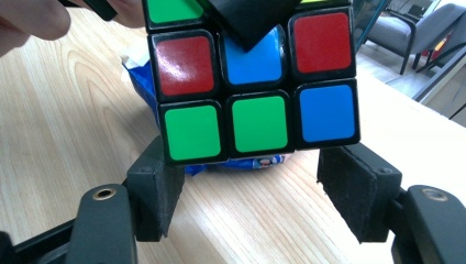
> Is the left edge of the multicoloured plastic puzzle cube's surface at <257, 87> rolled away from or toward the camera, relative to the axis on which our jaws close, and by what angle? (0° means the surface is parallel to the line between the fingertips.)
1° away from the camera
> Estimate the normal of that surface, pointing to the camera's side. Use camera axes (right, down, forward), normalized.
x=-0.01, y=0.20, z=-0.98
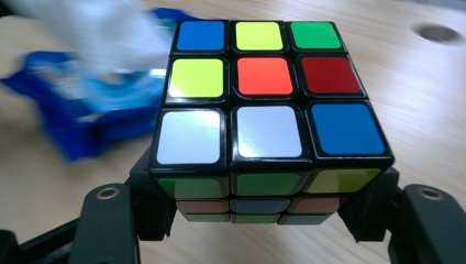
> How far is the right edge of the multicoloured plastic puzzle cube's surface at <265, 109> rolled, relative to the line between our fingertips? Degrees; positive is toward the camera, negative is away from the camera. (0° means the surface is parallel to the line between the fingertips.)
2
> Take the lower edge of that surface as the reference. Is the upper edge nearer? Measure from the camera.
no
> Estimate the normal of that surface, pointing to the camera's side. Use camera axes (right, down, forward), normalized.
x=-0.02, y=-0.48, z=-0.88
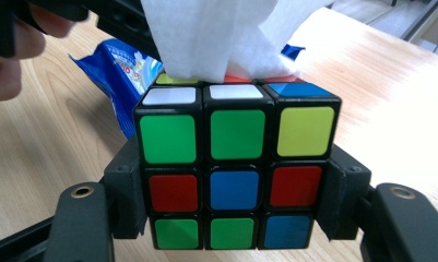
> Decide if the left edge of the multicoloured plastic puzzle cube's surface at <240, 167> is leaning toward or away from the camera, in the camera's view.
toward the camera
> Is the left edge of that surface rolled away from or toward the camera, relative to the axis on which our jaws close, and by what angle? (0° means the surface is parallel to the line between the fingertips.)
1° toward the camera
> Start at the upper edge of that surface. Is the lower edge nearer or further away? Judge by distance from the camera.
further away
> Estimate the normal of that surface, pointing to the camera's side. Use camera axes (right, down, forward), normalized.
x=0.08, y=0.34, z=-0.94
